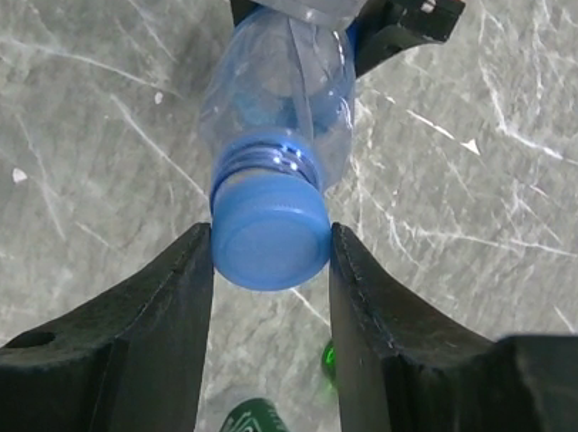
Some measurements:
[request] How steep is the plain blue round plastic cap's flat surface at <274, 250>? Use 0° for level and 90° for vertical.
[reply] 22°
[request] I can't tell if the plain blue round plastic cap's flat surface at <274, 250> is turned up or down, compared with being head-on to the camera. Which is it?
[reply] Down
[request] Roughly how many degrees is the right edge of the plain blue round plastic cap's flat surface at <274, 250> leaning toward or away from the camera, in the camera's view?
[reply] Away from the camera by 8°
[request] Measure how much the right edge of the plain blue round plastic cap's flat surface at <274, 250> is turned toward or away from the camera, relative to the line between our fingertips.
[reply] Away from the camera by 8°
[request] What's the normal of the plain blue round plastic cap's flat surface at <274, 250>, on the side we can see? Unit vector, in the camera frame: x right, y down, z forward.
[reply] [0.13, 0.58, -0.80]
